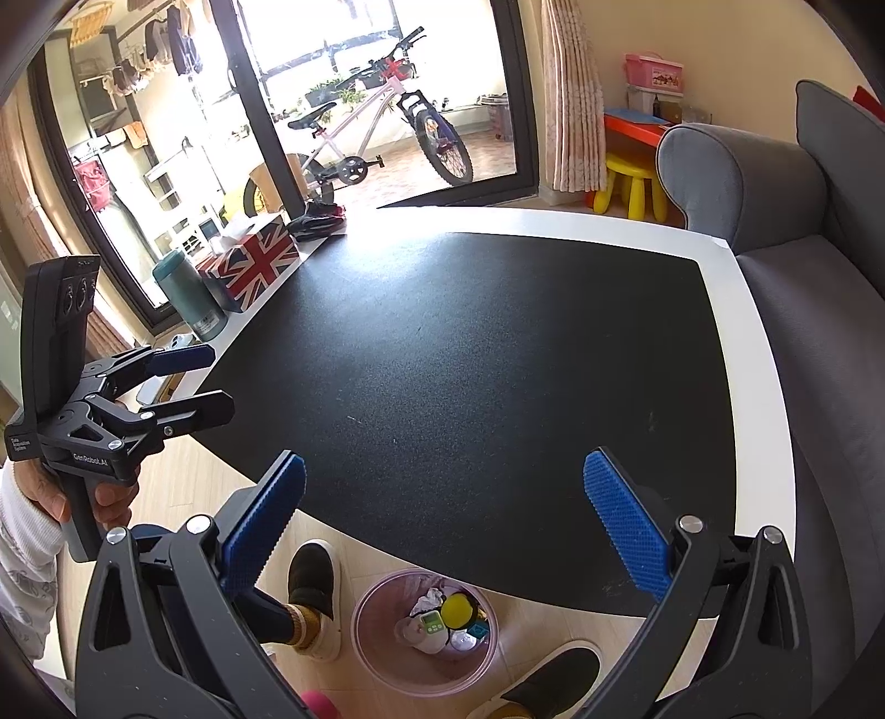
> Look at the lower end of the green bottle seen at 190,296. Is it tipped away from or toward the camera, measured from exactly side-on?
away from the camera
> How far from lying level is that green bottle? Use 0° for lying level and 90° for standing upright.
88 degrees
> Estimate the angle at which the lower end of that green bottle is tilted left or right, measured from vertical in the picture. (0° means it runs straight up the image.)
right by 35 degrees
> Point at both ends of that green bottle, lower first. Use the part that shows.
218,334 and 163,257
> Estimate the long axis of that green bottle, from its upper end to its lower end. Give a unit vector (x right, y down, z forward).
(0.21, 0.65, 0.73)
